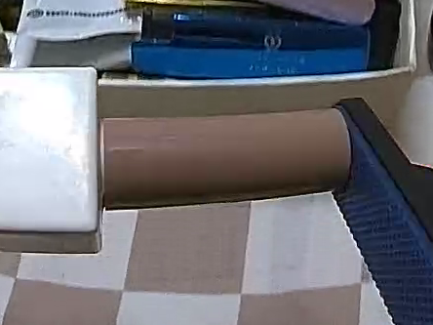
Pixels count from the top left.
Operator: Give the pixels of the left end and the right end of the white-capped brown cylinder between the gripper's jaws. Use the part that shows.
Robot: (101, 164) and (350, 148)
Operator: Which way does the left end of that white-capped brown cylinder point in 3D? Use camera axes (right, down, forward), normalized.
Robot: [-0.97, 0.05, -0.23]
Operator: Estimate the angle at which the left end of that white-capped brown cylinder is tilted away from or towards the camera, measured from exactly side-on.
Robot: 15 deg towards.
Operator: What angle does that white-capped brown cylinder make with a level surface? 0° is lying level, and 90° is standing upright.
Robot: 17 deg.
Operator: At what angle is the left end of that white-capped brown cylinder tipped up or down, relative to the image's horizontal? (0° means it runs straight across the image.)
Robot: 4 deg down.
